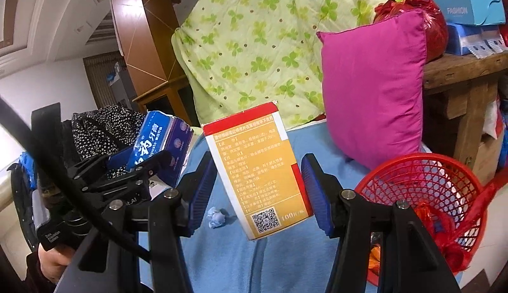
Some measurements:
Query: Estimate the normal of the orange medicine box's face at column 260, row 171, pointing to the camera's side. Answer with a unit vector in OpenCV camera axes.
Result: x=0.06, y=-0.01, z=-1.00
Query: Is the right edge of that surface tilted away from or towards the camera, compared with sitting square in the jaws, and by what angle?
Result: away by 4 deg
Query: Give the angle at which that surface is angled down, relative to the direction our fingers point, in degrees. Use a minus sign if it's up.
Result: -28
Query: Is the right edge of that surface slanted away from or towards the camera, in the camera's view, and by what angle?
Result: away by 6 deg
